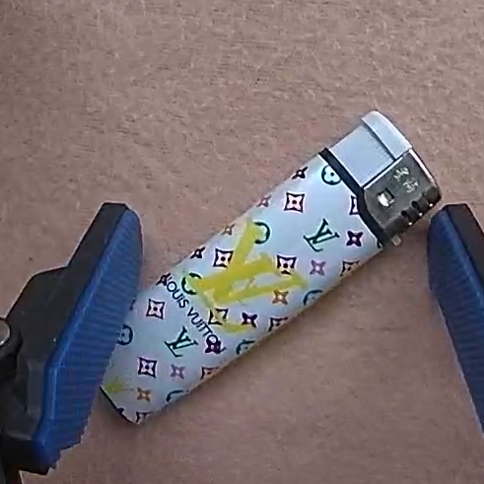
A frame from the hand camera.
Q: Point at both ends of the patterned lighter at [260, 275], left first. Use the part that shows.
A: [102, 397] and [413, 144]
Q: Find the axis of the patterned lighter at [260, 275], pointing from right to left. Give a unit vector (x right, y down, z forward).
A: x=-0.76, y=0.64, z=0.12
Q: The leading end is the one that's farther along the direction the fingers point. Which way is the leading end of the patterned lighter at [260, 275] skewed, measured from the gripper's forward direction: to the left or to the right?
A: Right
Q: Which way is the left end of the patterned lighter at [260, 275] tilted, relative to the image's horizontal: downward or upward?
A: Down
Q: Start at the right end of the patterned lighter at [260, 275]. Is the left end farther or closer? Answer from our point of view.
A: Farther
